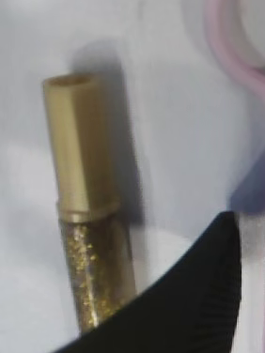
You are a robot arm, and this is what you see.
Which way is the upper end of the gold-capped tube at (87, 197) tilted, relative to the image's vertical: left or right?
Left
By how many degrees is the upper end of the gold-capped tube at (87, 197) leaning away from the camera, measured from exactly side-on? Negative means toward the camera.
-28
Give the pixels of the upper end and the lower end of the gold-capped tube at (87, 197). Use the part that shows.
(64, 75) and (109, 324)
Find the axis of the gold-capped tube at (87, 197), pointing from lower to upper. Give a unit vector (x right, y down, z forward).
[-0.14, -0.90, -0.42]
